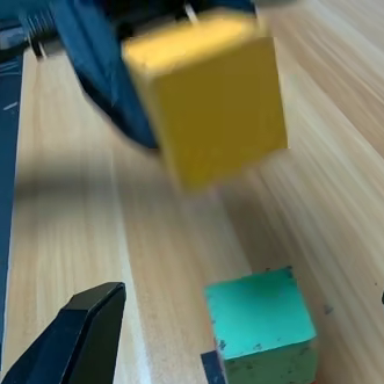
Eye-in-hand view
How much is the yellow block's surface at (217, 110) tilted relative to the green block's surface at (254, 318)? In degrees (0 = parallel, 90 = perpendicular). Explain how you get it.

Normal (right, down, forward): (0.30, 0.38, -0.88)
Other normal: (-0.17, -0.80, -0.58)
Result: 81 deg

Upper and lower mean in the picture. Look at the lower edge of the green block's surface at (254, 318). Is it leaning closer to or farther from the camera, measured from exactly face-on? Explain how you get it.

Normal (right, down, forward): (-0.17, -0.80, -0.58)
Result: closer

